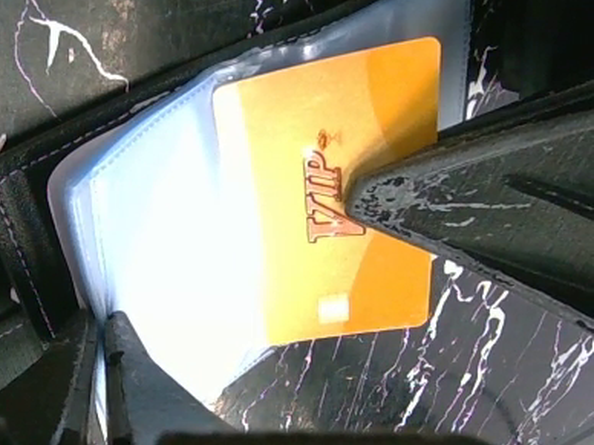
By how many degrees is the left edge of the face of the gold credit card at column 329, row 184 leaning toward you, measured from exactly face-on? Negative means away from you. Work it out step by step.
Normal (right, down, forward): [0.20, 0.43, -0.88]
Result: 15
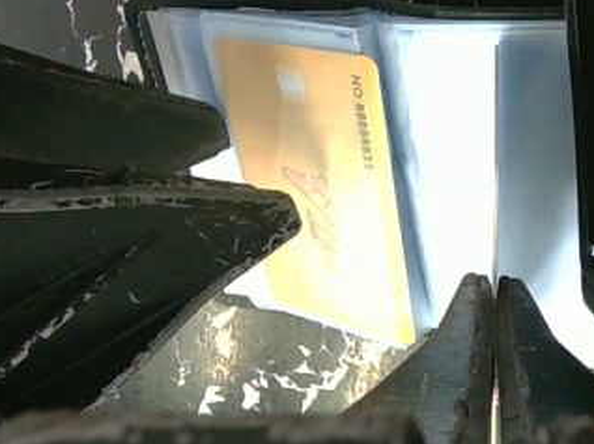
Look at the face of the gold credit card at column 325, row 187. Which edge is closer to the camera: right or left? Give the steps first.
Normal (right, down, forward): [-0.66, 0.46, -0.60]
Result: Right
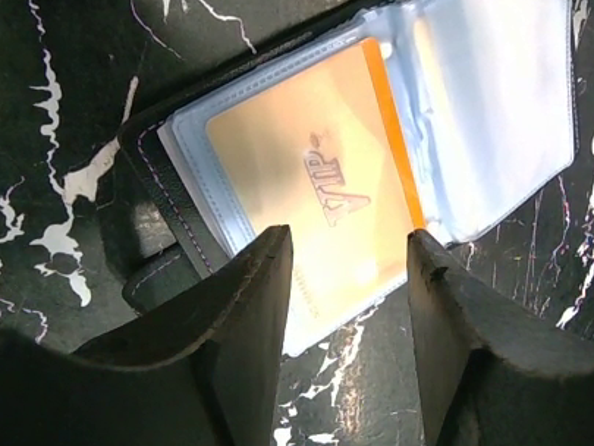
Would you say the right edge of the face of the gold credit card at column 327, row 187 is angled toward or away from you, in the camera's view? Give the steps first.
Normal (right, down, forward): [0.42, 0.43, -0.80]
Result: Away
